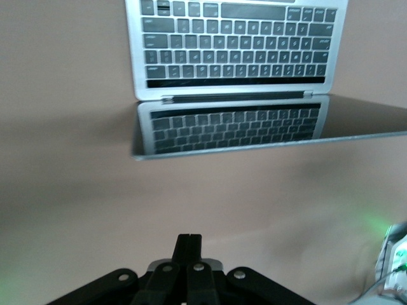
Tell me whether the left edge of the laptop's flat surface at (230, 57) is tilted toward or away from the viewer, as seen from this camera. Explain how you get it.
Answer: Normal (right, down, forward): (0.22, 0.38, -0.90)
Result: toward the viewer
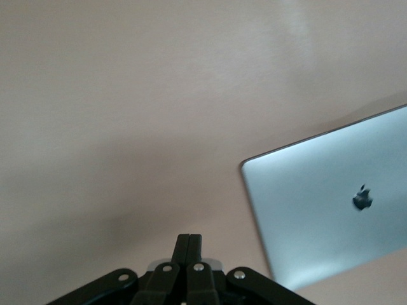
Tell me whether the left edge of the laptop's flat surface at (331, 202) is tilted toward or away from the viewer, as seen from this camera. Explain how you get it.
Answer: Normal (right, down, forward): (0.10, 0.17, -0.98)
Result: toward the viewer
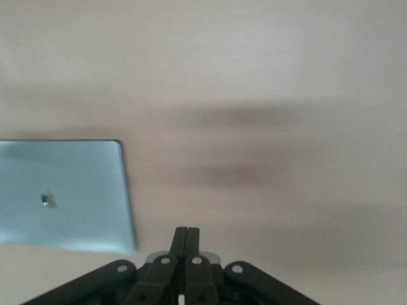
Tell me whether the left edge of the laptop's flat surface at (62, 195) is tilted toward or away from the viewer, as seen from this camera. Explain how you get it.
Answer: Normal (right, down, forward): (-0.18, 0.29, -0.94)
Result: away from the viewer
